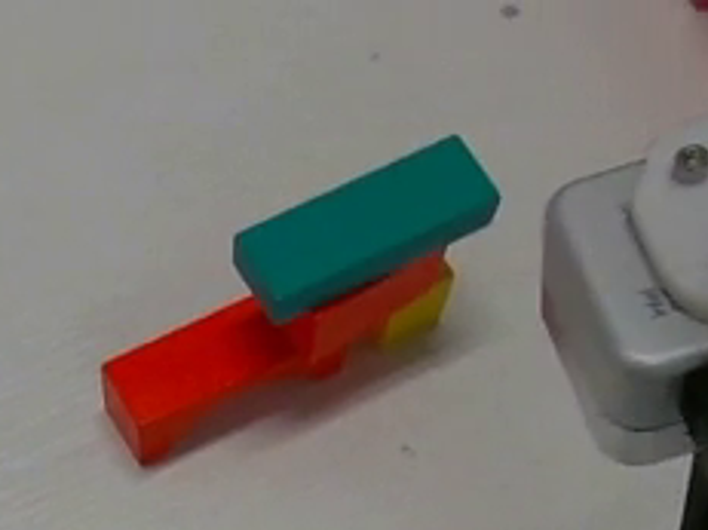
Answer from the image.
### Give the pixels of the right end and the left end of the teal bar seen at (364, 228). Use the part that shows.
(490, 167) and (245, 286)

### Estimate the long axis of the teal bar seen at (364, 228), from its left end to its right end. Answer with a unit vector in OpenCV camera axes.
[0.84, -0.38, 0.40]

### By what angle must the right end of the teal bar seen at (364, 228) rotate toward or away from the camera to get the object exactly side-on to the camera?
Turn it toward the camera by 25 degrees

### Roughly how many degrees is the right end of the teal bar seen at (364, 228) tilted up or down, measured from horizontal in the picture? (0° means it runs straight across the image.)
Up by 26 degrees

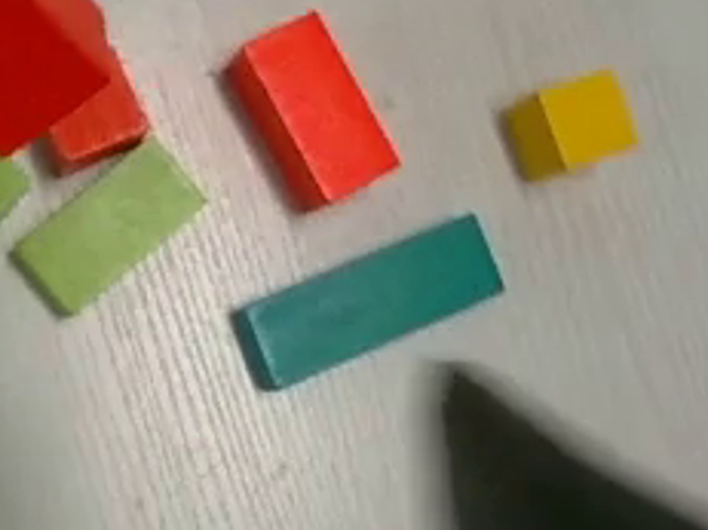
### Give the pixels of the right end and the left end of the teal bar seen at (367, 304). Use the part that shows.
(490, 247) and (246, 360)

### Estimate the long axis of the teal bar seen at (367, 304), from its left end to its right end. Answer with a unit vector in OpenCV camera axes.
[0.87, -0.40, 0.31]

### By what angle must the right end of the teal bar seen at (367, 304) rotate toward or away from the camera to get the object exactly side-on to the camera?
Turn it toward the camera by 18 degrees

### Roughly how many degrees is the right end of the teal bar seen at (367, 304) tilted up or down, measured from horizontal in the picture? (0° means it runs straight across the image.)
Up by 25 degrees

